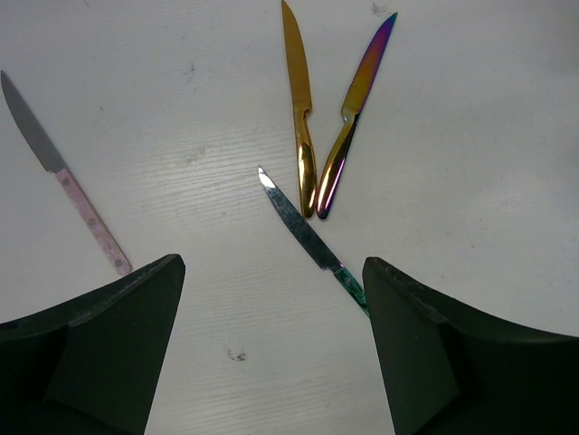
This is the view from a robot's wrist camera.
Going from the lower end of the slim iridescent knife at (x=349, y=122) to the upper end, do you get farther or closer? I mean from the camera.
farther
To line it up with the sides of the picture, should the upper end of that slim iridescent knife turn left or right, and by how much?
turn it left by 19°
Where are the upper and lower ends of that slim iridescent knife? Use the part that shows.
(x=388, y=10) and (x=316, y=217)
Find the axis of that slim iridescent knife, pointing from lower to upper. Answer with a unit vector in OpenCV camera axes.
(0.34, -0.93, 0.13)
